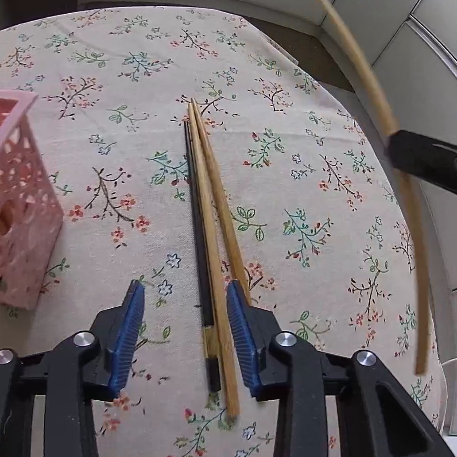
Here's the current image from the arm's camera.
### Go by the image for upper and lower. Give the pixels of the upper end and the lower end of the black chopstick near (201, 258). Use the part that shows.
(186, 123) and (215, 392)

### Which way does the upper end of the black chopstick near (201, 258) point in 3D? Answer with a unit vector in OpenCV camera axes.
[-0.14, -0.93, 0.35]

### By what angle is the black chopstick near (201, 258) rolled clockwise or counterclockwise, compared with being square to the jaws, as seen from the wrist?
counterclockwise by 7°

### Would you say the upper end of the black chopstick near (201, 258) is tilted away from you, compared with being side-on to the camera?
yes

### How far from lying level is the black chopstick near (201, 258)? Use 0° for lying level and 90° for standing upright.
1°

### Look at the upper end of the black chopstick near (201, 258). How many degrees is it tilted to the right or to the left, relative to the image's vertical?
to the left by 6°

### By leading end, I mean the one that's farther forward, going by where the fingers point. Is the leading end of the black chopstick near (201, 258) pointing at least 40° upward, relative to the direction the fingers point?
yes

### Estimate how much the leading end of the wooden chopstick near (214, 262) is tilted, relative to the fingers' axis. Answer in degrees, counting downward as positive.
-53

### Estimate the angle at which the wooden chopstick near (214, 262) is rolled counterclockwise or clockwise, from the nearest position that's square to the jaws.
counterclockwise by 8°

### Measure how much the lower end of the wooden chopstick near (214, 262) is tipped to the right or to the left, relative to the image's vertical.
to the right by 8°

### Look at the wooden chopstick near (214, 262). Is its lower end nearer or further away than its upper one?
nearer

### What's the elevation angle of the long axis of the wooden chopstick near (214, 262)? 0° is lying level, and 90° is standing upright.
0°

